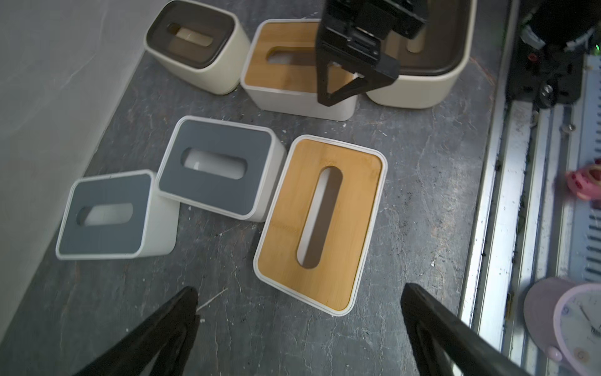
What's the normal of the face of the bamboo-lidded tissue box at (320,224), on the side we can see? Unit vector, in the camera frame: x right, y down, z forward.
[-0.24, -0.22, -0.95]

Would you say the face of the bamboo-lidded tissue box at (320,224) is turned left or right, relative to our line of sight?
left

